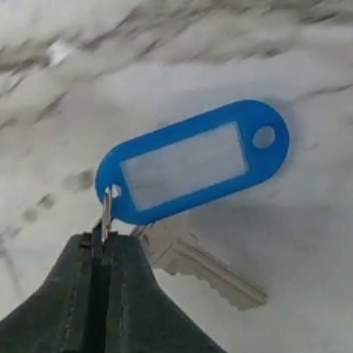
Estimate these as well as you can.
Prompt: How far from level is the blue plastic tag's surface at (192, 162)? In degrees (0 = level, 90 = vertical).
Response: 18°.

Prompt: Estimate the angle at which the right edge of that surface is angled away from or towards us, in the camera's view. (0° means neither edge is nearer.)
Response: Away by 2°.

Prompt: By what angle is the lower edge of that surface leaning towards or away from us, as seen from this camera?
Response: Away by 5°.

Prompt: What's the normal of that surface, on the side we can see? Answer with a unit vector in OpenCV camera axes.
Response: x=0.01, y=0.12, z=-0.99

